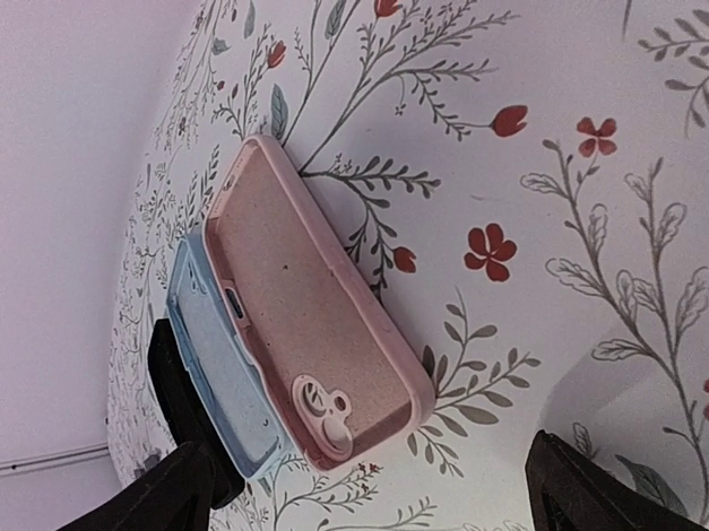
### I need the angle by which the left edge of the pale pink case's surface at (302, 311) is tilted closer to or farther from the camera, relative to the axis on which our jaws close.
Farther by 41 deg.

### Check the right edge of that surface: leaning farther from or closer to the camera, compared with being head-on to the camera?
Closer.

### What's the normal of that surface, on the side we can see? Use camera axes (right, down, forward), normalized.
x=-0.67, y=0.05, z=-0.74

